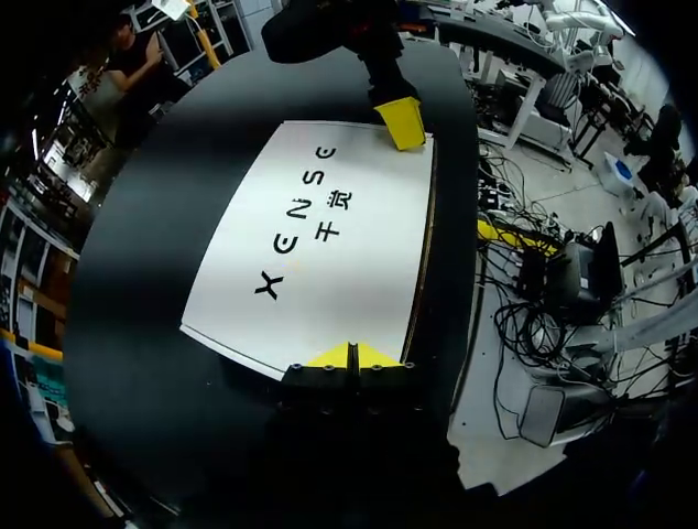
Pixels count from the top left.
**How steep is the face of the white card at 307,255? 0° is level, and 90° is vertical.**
1°

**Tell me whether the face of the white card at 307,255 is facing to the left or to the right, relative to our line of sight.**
Left

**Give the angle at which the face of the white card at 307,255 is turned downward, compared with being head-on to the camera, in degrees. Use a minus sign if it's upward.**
-25

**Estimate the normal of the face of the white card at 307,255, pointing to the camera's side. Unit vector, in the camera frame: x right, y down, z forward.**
[-0.11, -0.36, -0.92]

